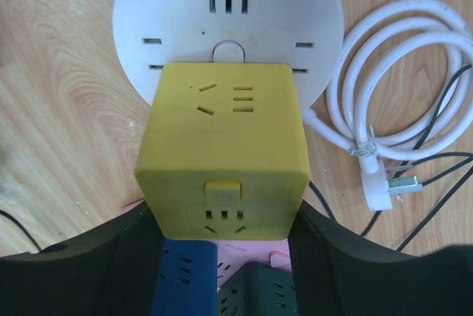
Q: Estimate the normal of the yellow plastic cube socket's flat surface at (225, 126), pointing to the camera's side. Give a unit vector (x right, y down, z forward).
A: x=0.01, y=-0.59, z=-0.81
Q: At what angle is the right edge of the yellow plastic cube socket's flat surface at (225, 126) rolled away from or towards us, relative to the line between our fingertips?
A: 1 degree away
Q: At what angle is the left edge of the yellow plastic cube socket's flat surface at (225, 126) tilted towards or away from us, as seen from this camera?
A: 2 degrees away
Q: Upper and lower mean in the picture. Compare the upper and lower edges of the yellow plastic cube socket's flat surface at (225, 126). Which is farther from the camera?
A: upper
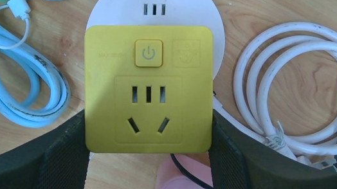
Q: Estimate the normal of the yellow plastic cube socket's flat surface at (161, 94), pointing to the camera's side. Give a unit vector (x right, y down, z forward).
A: x=0.01, y=0.11, z=-0.99
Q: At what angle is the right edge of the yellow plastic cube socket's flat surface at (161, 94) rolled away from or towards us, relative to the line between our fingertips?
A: 0 degrees
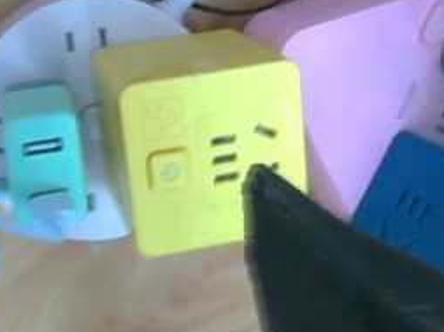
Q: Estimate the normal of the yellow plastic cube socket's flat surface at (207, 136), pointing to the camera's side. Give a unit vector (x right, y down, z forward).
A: x=0.32, y=0.35, z=-0.88
